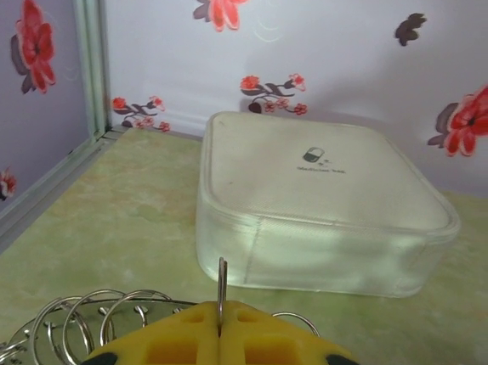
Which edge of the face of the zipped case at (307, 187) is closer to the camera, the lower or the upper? The lower edge.
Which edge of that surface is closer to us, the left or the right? The left edge.
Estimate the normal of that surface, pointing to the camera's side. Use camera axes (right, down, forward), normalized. [0.16, -0.80, -0.57]
